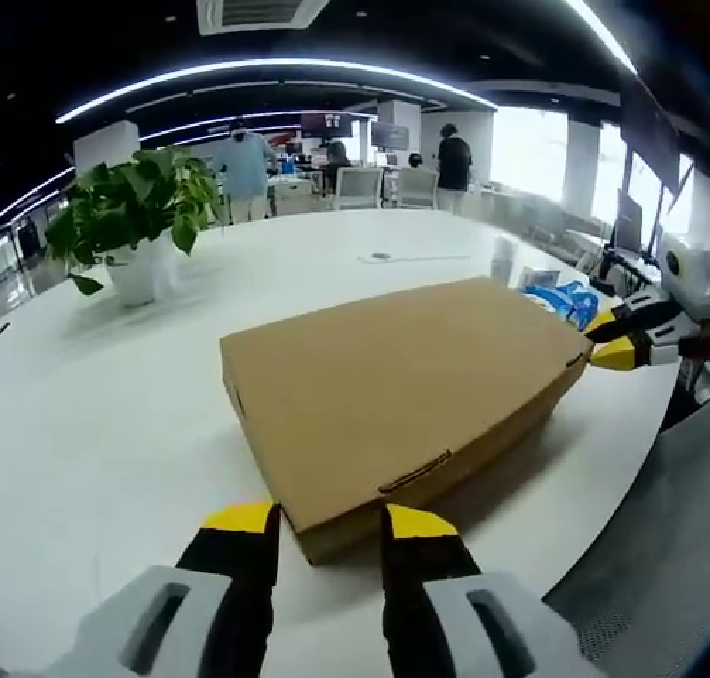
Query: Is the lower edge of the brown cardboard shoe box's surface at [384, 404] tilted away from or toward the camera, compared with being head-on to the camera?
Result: toward the camera
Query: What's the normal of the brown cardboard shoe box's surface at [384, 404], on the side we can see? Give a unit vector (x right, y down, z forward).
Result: (0.03, -0.82, -0.58)
